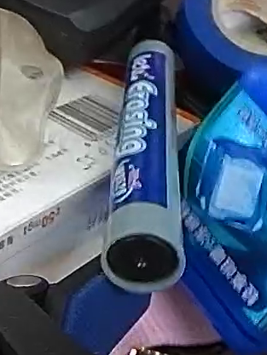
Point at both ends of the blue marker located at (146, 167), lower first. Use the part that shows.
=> (144, 294) and (154, 40)
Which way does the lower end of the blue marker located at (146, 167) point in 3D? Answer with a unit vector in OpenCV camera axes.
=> [-0.04, 0.57, -0.82]
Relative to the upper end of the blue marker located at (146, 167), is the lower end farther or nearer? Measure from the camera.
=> nearer
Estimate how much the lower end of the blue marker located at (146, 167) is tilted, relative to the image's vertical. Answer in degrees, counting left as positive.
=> 2
